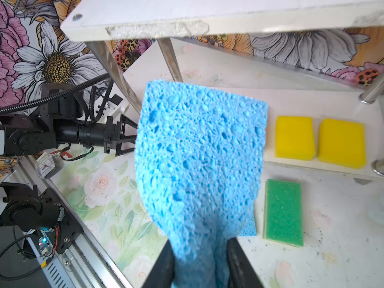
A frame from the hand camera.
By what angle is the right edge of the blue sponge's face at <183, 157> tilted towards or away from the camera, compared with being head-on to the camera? away by 2 degrees
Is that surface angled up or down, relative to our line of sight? up
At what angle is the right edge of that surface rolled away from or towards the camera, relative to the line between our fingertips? away by 7 degrees
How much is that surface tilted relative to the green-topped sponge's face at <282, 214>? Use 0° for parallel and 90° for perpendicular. 19 degrees
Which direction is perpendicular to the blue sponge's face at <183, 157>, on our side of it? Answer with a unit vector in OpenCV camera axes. (0.07, -0.41, -0.91)
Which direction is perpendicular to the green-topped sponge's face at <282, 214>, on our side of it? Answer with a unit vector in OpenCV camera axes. (-0.25, -0.47, -0.85)
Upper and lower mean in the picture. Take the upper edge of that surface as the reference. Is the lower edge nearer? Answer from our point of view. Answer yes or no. yes
